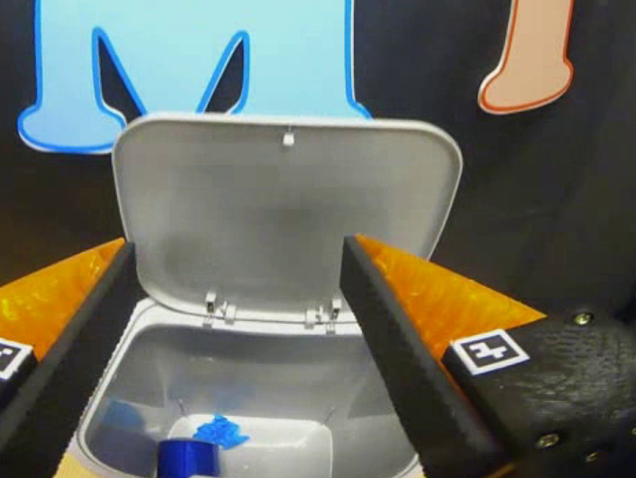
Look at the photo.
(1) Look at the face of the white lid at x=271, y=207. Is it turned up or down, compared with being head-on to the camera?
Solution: Down
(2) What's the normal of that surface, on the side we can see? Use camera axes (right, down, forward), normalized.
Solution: [0.00, 0.73, -0.68]
